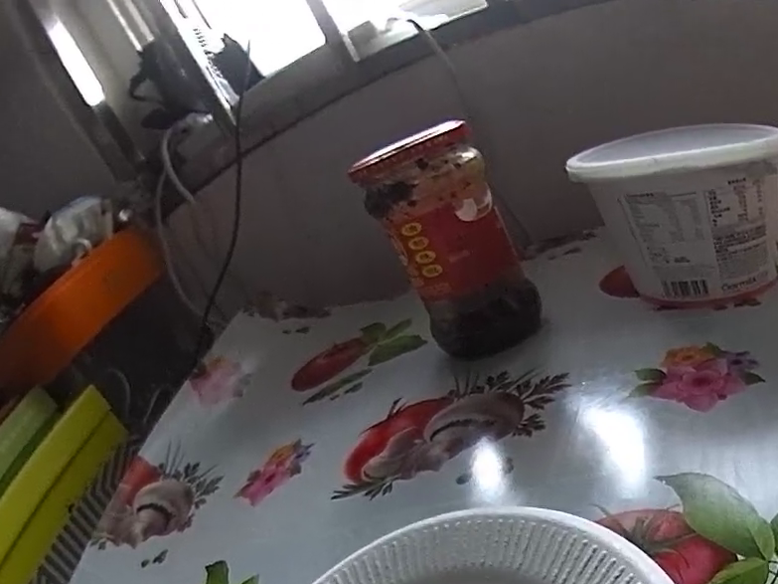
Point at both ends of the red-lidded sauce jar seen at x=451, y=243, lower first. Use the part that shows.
x=501, y=350 and x=401, y=139
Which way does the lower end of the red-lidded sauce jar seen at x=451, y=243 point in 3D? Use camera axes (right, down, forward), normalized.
x=0.46, y=0.85, z=0.24
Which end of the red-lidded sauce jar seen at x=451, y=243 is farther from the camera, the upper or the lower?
The lower end.
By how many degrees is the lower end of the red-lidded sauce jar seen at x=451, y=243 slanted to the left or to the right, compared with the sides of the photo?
To the right by 25°.
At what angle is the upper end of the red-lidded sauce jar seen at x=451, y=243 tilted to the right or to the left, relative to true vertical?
0°.
